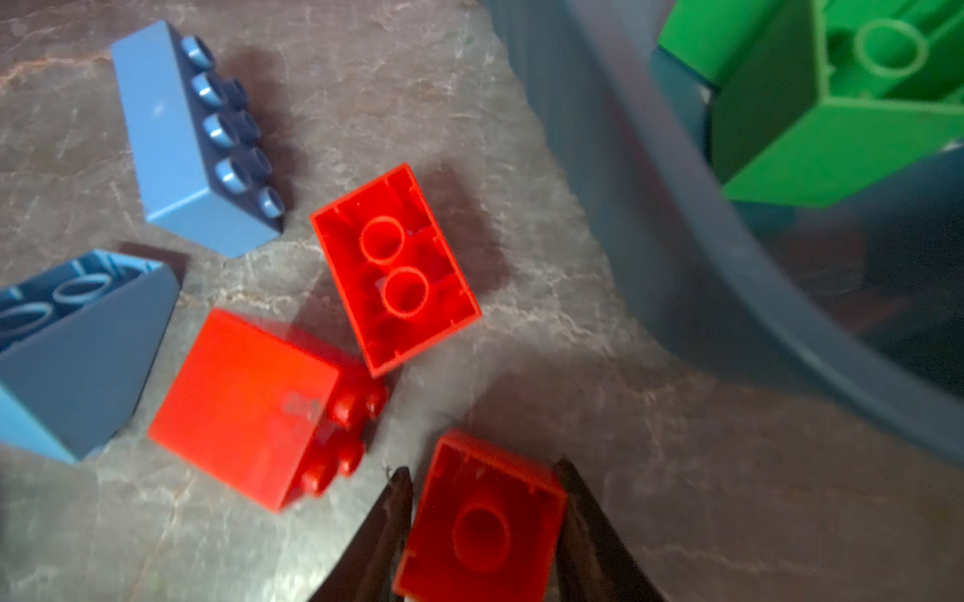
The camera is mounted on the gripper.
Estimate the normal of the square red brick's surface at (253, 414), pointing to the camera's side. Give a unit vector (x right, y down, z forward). (-0.06, -0.17, -0.98)
